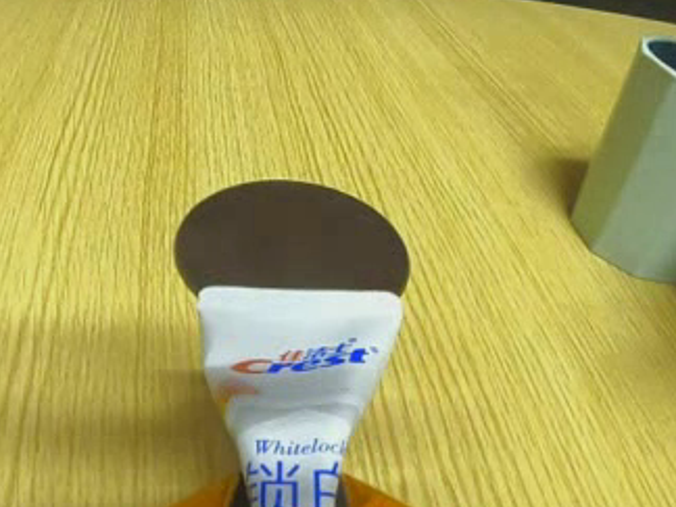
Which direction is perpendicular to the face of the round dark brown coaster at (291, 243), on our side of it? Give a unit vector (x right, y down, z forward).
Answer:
(0.17, -0.72, -0.67)
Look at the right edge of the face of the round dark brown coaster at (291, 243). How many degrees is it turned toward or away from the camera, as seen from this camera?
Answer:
11° away
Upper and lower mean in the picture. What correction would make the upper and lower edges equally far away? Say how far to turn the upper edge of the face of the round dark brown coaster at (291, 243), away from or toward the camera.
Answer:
turn it 48° toward the camera
